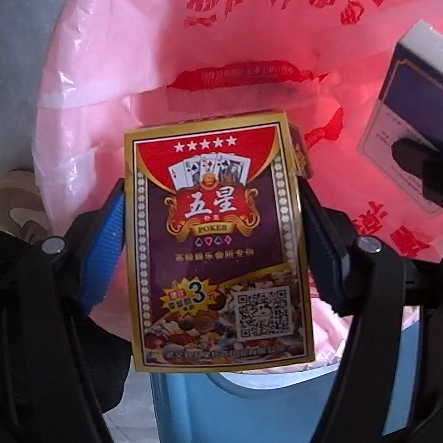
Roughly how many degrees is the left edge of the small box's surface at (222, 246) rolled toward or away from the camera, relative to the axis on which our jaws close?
Away from the camera by 8 deg.
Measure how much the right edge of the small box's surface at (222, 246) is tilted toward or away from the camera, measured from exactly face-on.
Toward the camera by 6 deg.
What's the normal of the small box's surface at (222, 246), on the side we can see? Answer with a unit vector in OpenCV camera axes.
(-0.10, -0.09, -0.99)
